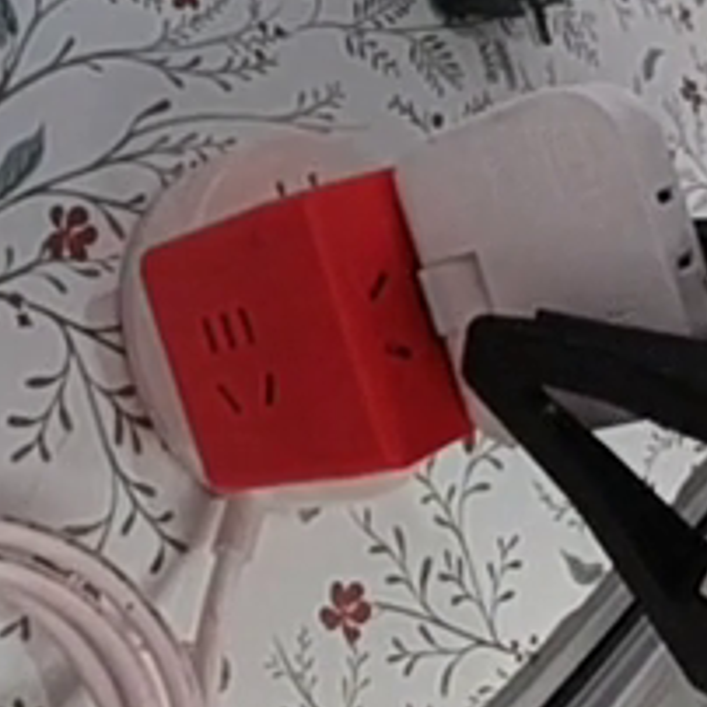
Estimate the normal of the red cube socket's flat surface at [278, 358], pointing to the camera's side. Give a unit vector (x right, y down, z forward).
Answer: (-0.64, 0.26, -0.72)
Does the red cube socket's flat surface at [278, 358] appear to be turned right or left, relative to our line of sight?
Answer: left
